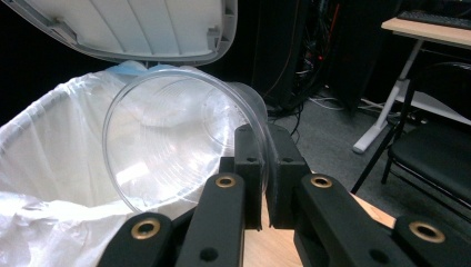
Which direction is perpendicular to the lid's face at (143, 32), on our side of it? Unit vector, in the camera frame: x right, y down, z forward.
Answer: [-0.04, 0.96, -0.27]
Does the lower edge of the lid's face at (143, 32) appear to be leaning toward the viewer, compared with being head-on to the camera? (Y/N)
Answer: N
